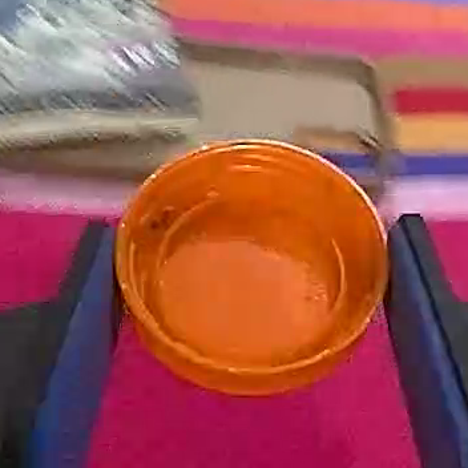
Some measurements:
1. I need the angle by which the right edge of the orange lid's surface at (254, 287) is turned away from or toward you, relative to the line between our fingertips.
2° away
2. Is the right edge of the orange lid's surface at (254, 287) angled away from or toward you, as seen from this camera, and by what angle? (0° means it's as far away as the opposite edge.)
3° away
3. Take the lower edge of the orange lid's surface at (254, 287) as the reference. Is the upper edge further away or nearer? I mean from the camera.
further away
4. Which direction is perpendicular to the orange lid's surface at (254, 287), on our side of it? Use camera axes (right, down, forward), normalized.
x=0.03, y=-0.35, z=-0.94
